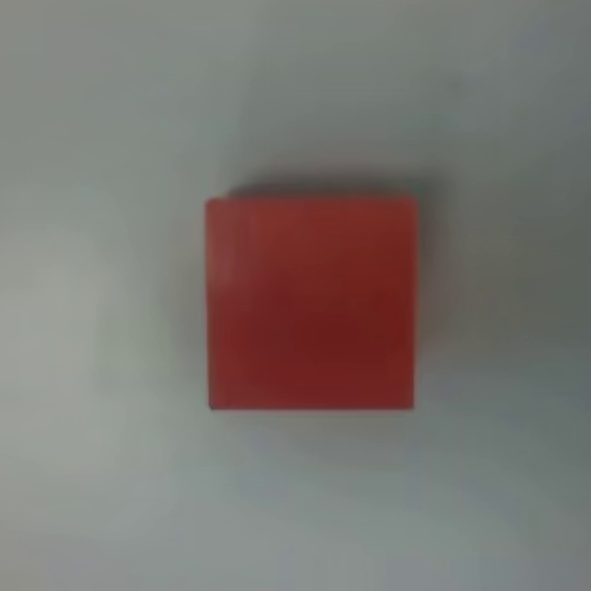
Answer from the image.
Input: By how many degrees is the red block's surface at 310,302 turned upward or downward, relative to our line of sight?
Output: down by 6°
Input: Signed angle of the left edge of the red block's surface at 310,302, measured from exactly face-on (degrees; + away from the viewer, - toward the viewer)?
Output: 1
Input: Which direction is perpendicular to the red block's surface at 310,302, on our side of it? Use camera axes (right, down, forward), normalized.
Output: x=-0.03, y=0.09, z=-1.00
